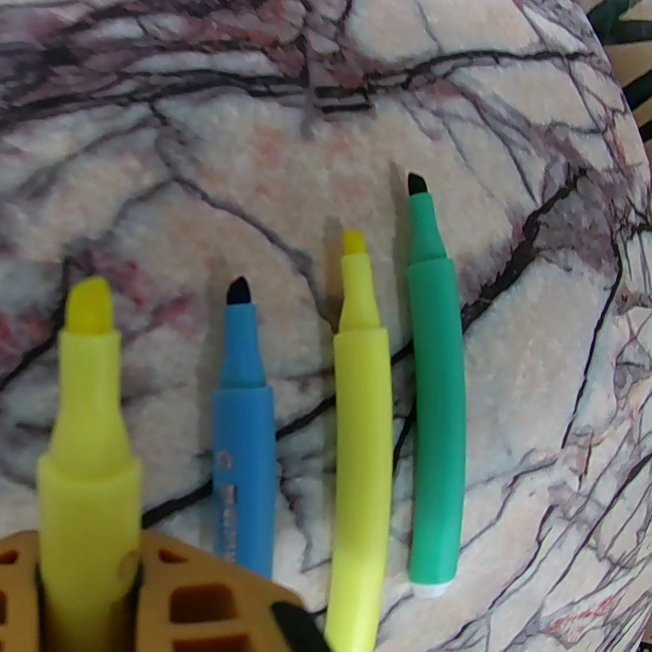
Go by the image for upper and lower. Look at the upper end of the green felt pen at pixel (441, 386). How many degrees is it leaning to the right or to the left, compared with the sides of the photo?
2 deg left
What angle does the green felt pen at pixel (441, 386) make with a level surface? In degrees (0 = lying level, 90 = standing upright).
2 deg
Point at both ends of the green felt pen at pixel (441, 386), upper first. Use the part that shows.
(413, 173) and (428, 596)
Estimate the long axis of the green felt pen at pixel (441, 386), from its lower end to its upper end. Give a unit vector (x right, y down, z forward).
[-0.10, -0.99, 0.09]
